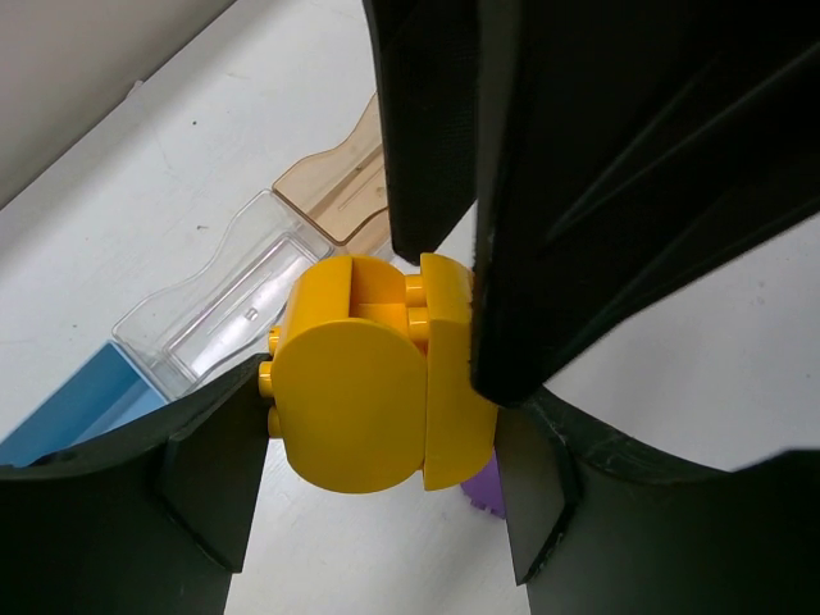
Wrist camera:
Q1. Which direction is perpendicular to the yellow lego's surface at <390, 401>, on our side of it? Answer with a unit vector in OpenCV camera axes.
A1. (0.07, 0.52, -0.85)

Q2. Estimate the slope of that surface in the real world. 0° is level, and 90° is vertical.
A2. 49°

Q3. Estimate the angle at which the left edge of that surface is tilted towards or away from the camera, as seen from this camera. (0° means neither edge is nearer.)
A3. Towards the camera by 3°

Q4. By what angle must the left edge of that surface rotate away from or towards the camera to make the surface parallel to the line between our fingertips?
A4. Turn it away from the camera by 4°

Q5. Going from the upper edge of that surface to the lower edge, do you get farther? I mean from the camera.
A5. Yep

